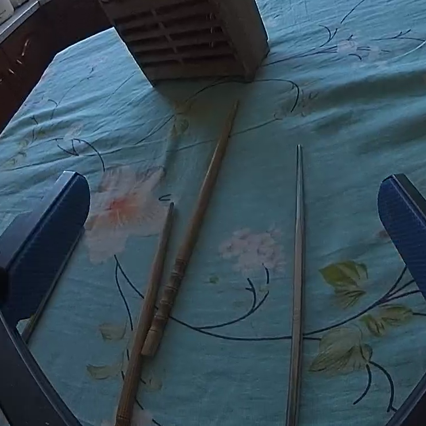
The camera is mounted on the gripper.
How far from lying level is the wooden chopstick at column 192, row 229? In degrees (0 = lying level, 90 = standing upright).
0°.
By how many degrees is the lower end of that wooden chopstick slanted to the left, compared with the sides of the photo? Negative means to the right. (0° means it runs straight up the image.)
19
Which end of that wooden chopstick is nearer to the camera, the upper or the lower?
The lower end.
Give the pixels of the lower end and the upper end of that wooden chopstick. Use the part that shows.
column 147, row 356 and column 237, row 99
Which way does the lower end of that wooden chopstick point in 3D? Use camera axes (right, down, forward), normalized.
x=-0.26, y=0.85, z=-0.46
